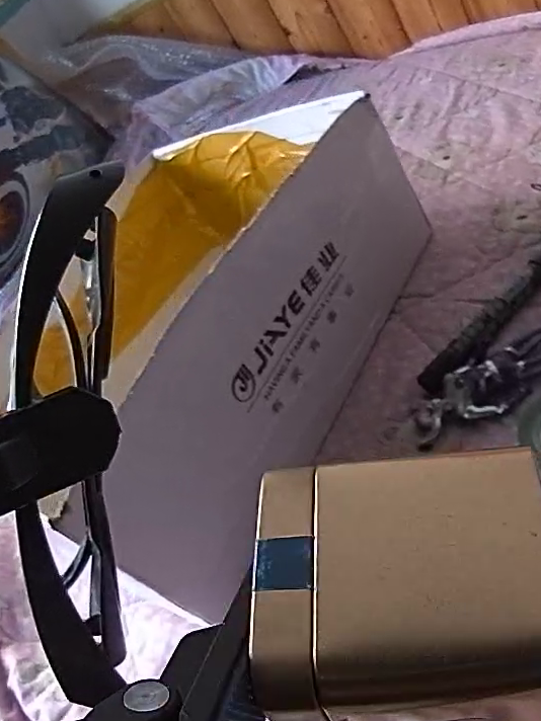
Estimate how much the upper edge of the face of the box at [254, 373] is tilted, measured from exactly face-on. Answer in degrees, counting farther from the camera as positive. -5
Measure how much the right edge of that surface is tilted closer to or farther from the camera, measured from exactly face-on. farther by 45 degrees
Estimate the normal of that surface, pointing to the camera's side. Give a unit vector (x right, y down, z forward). x=0.72, y=0.05, z=-0.69
